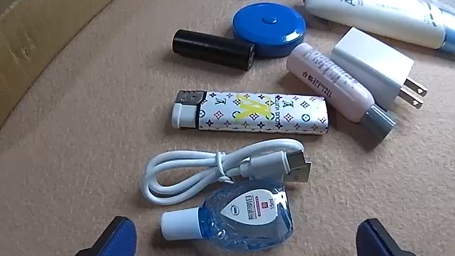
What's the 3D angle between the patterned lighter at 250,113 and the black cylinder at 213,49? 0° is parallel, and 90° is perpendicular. 15 degrees
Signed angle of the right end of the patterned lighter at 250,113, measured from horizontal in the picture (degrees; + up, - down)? -3
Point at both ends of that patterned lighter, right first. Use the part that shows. 328,118 and 171,109
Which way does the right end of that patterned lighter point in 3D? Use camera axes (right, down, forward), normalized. (0.99, 0.06, -0.09)
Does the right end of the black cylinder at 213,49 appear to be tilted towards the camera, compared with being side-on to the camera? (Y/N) Y
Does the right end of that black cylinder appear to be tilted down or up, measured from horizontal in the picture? down
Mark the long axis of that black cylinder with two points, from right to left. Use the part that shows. 253,58 and 172,40
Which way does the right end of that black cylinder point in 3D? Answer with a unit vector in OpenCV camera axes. (0.94, 0.28, -0.21)
